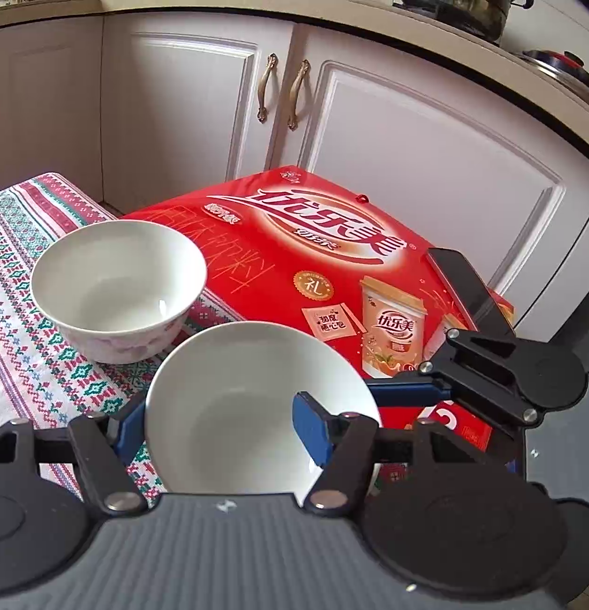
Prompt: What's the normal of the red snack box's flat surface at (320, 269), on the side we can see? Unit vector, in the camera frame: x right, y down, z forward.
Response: (0.30, -0.68, -0.67)

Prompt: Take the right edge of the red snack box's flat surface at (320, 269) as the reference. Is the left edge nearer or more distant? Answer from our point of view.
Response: Nearer

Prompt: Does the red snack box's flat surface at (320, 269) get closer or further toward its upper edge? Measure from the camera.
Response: Further

